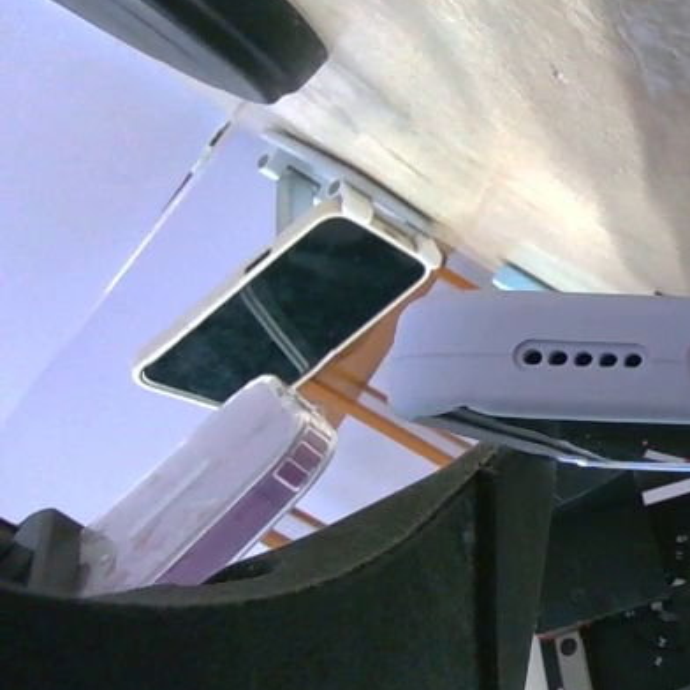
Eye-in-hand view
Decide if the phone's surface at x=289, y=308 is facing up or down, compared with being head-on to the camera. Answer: down
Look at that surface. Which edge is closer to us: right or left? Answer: left
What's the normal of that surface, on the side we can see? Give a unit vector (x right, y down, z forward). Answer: x=0.20, y=0.68, z=-0.71
